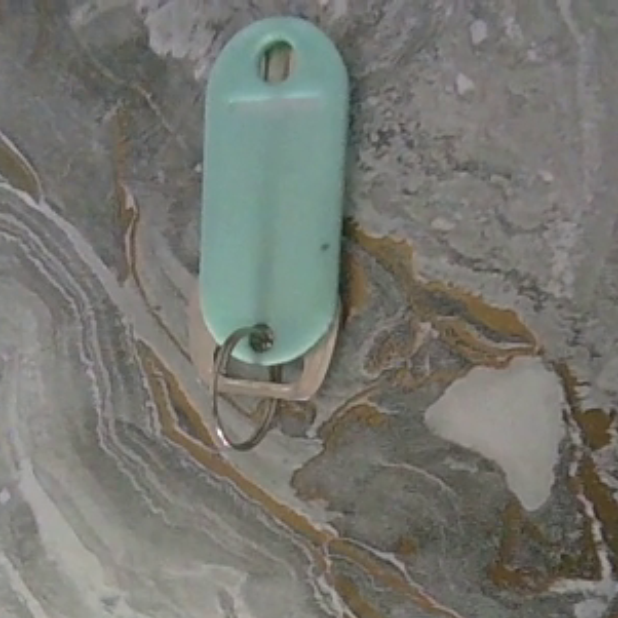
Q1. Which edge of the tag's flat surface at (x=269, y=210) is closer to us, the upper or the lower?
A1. lower

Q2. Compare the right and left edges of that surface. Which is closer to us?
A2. right

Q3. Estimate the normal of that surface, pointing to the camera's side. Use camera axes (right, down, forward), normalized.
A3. (-0.37, -0.10, -0.92)

